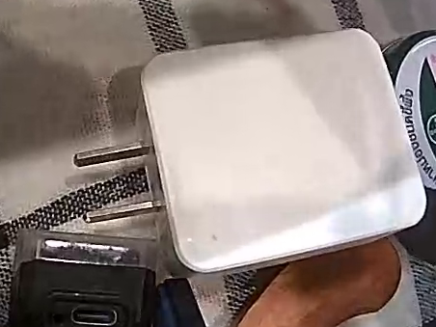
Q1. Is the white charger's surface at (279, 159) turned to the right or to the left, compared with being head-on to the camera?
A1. right

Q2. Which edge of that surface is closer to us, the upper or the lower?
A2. lower

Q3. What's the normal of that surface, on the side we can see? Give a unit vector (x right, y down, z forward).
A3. [0.20, -0.25, -0.95]

